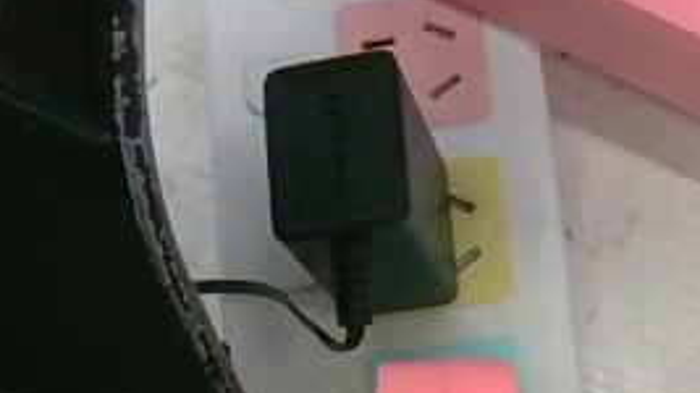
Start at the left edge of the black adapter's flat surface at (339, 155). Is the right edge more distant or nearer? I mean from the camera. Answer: nearer
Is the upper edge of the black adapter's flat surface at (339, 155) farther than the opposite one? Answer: yes
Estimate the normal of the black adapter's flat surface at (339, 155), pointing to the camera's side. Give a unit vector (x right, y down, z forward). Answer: x=-0.14, y=-0.38, z=-0.92
